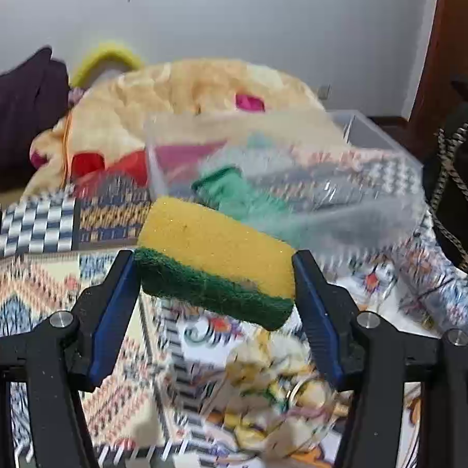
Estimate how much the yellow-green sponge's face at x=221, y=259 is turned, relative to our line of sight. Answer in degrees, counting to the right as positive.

9

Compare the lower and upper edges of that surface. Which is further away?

Upper

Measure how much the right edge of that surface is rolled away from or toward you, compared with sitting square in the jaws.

Away by 7°

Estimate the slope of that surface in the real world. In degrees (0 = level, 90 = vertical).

19°

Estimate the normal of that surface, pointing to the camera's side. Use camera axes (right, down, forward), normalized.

x=0.18, y=-0.42, z=-0.89

